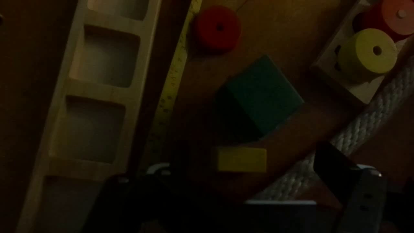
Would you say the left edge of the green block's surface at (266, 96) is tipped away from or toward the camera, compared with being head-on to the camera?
toward
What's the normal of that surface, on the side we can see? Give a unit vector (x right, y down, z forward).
(0.14, -0.18, -0.97)
